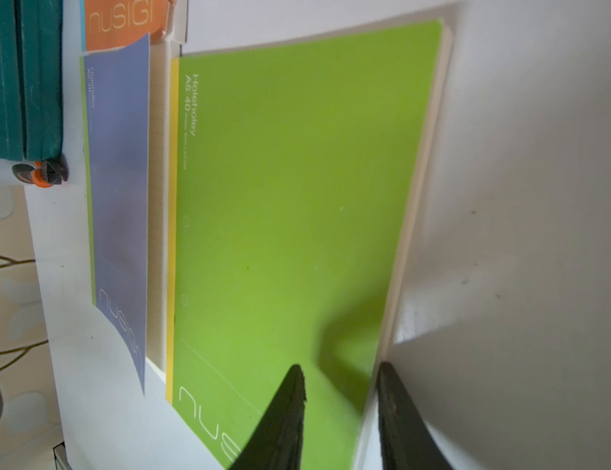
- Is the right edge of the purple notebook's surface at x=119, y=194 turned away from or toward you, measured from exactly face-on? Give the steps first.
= Normal (right, down, forward): [-0.64, 0.10, -0.76]
Result: Toward
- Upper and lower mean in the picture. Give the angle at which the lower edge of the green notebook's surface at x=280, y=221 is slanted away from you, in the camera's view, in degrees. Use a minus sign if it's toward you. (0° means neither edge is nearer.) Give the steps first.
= Normal (right, down, forward): [-0.61, 0.12, -0.78]
Result: 7
